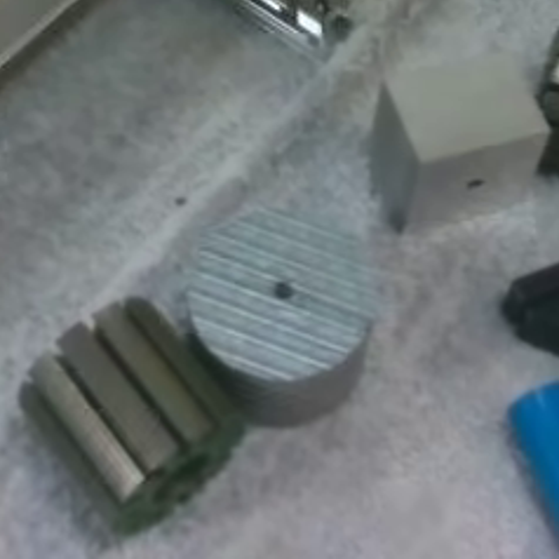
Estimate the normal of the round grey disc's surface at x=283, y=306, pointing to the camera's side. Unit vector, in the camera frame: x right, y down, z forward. (0.08, -0.48, -0.87)
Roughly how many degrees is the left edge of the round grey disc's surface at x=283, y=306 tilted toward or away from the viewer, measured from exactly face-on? toward the viewer by 6 degrees
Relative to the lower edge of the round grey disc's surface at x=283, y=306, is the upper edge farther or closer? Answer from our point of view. farther
